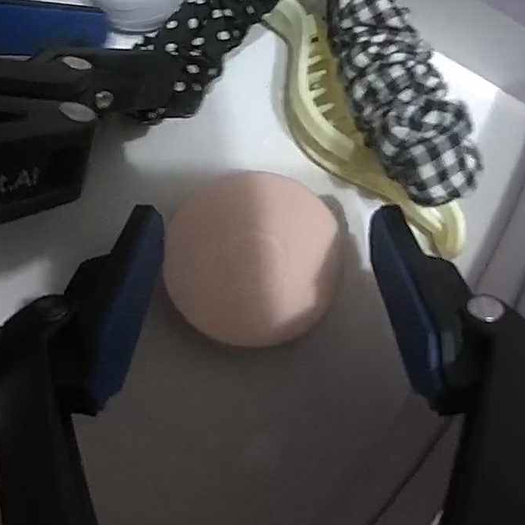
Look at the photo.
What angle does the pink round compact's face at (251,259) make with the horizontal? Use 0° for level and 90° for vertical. 0 deg
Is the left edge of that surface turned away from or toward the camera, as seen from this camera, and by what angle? away from the camera by 4 deg
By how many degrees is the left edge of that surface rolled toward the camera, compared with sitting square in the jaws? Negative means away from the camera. -2
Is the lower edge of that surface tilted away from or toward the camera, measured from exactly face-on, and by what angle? toward the camera by 10 deg
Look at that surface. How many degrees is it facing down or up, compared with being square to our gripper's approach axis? up by 45 deg
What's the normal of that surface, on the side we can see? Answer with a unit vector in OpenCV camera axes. [-0.04, -0.17, -0.98]
